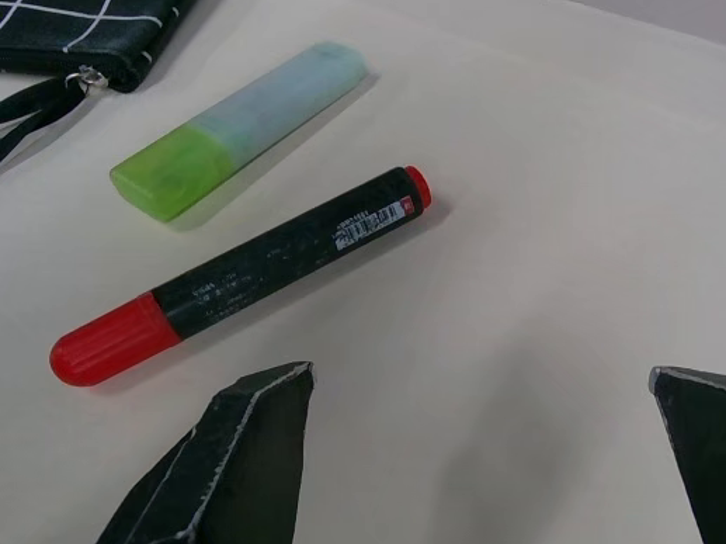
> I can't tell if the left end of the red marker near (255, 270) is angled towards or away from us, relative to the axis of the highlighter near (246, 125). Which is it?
away
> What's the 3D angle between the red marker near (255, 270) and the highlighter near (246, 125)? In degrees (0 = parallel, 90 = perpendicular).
21°
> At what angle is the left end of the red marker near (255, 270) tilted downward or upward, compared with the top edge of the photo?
down by 28°
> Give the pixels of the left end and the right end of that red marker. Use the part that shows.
(55, 375) and (426, 180)
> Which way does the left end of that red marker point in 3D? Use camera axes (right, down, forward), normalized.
(-0.85, 0.48, -0.23)
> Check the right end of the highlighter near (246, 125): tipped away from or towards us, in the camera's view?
away
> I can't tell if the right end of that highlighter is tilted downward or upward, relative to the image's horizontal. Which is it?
up
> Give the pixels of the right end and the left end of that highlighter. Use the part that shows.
(358, 50) and (130, 205)
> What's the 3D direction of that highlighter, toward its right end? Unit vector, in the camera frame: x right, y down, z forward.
(0.62, -0.63, 0.48)
